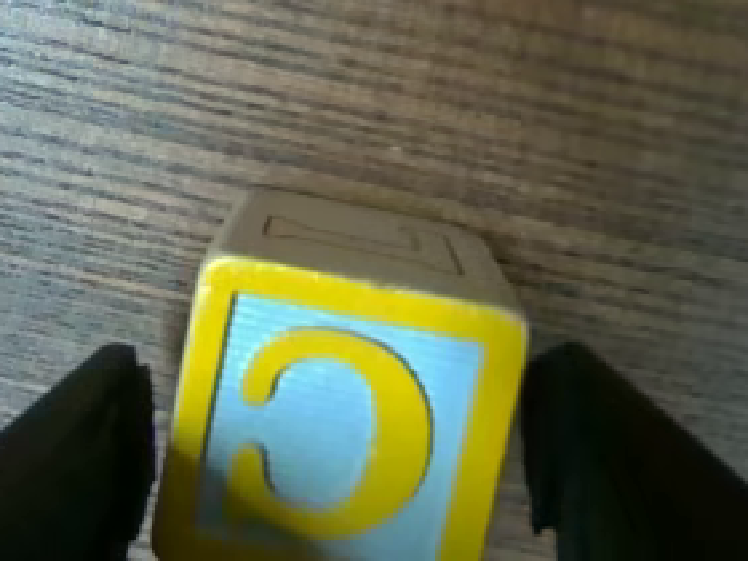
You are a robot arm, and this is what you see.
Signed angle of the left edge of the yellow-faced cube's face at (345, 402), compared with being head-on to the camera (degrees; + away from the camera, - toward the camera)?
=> 0
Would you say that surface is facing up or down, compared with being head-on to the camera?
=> Down.
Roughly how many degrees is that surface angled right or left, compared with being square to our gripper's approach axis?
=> 0°.
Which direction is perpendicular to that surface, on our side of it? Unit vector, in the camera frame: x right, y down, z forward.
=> x=0.02, y=0.25, z=-0.97
